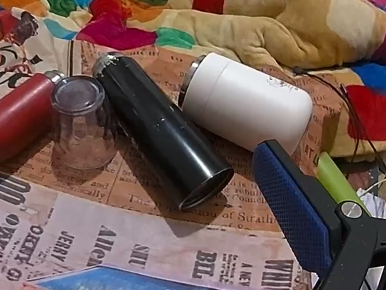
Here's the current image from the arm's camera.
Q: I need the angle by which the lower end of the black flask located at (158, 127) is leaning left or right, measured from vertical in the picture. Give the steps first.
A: Ends: lower (213, 198); upper (103, 56)
Result: 38 degrees right
